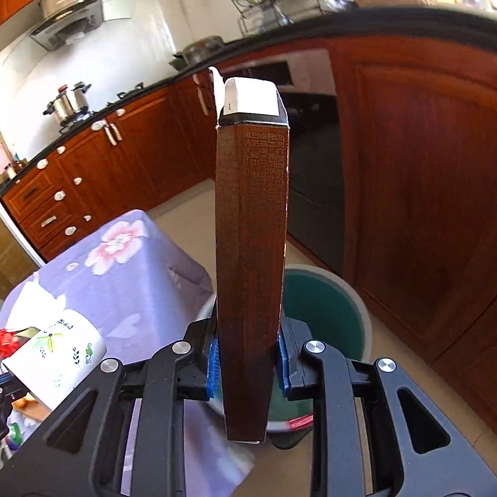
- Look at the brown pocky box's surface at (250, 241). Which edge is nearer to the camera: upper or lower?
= The upper edge.
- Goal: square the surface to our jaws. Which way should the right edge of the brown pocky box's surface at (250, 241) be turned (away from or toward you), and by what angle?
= Turn it 3 deg toward me.
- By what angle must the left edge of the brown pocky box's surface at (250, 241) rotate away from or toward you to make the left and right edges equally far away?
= Turn it 4 deg away from me.
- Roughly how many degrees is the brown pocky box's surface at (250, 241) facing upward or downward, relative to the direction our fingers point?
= 1 deg downward.
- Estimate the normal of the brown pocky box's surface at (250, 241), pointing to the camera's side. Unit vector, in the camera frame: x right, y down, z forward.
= [0.06, 0.29, -0.96]
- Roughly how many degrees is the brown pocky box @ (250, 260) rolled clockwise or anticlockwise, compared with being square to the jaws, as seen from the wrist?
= 2 deg clockwise.
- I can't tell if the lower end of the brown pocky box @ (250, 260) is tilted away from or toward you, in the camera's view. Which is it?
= Away from me.
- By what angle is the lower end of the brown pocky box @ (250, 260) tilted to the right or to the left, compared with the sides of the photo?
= 2 deg to the left.
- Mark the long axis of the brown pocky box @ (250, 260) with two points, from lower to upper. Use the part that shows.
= (243, 442) and (256, 77)
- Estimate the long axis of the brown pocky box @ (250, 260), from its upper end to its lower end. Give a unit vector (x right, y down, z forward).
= [-0.03, 0.96, 0.27]
